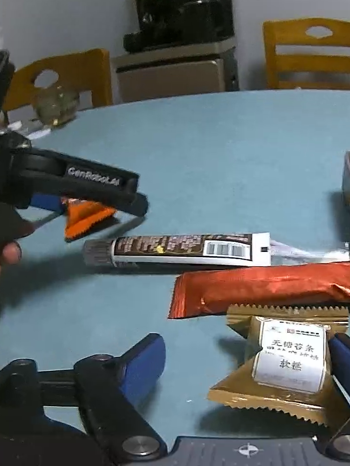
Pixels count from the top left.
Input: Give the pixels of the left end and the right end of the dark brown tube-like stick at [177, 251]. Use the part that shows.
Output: [84, 253] and [270, 249]
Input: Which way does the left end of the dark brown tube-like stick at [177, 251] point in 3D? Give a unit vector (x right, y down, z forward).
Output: [-0.98, 0.02, 0.22]
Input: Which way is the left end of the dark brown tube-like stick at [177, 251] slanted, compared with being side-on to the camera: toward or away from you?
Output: Away
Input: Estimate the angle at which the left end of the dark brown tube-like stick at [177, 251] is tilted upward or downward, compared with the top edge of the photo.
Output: 1 degree down
